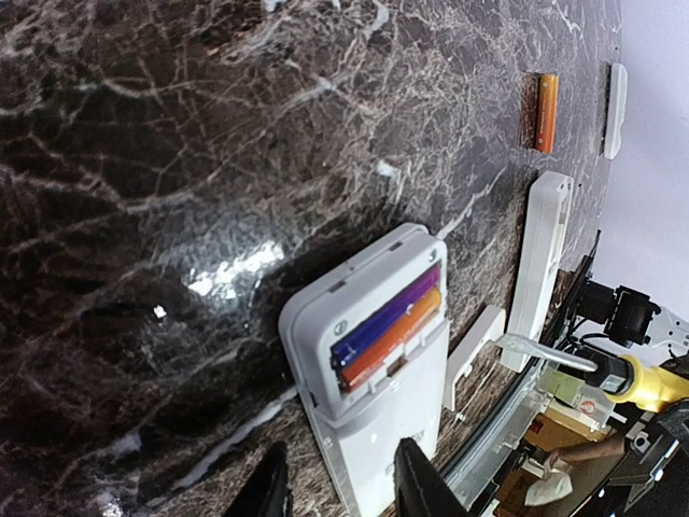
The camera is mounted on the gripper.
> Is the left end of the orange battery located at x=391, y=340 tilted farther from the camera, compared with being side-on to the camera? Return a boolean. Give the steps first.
Ends: left x=342, y=387; right x=440, y=291
Axis, right to left (right, down, forward): x=-0.69, y=0.51, z=-0.51
Result: False
